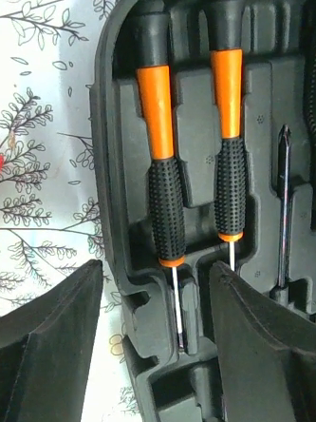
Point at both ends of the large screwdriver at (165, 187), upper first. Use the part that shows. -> (149, 13) and (180, 348)
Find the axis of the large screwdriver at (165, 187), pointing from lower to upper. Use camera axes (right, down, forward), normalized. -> x=-0.10, y=-0.93, z=-0.35
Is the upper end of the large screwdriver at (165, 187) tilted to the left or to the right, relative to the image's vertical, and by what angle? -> 5° left.
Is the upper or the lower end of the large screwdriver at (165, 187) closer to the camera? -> Upper.
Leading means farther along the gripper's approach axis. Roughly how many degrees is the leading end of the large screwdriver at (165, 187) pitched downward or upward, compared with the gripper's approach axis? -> 62° up.
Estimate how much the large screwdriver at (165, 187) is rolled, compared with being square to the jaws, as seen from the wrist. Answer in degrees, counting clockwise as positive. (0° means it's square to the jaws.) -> -6
